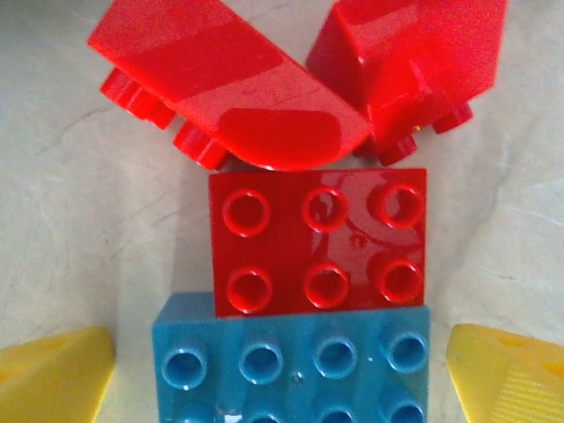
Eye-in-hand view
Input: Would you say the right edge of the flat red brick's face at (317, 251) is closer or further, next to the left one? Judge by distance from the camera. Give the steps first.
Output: Normal (right, down, forward): [0.09, 0.20, -0.98]
Result: Further.
